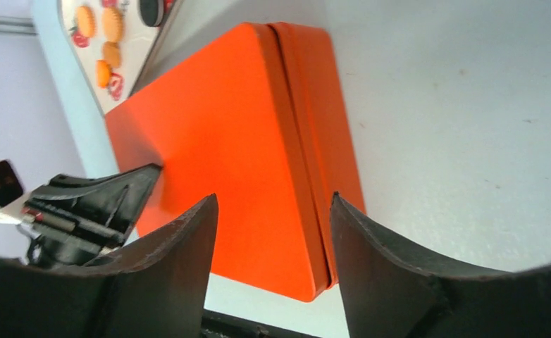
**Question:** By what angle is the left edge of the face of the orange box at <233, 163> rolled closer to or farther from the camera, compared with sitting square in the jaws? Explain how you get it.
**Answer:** Normal (right, down, forward): (-0.65, 0.24, -0.72)
Line between the fingertips: (1.00, 0.00, 0.00)
Result: Farther from the camera by 41 degrees

